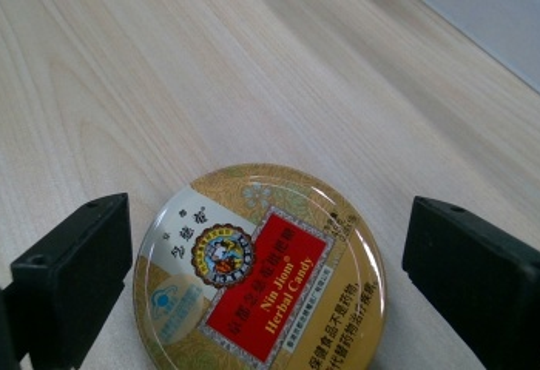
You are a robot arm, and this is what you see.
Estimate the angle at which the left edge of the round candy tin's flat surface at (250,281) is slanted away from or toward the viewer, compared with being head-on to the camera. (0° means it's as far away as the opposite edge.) 1° toward
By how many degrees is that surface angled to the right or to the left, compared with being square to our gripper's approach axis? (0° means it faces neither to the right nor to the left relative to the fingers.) 3° left
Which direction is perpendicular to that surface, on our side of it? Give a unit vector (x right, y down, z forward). [0.07, -0.38, -0.92]
